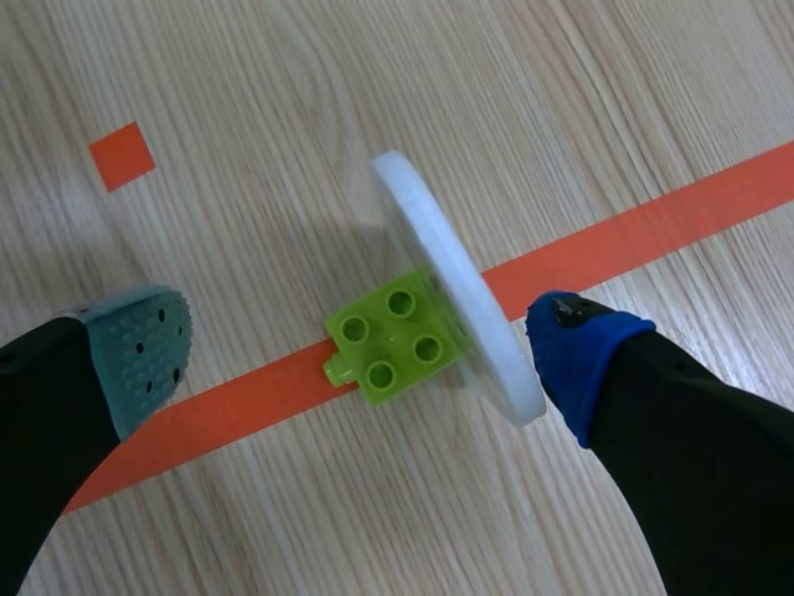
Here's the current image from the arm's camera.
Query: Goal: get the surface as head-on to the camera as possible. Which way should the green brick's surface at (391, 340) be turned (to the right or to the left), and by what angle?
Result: turn it to the right by 1°
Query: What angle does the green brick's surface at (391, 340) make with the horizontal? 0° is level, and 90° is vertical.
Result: 3°
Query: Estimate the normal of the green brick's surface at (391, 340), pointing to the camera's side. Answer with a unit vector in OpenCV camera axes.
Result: [0.00, -0.05, -1.00]
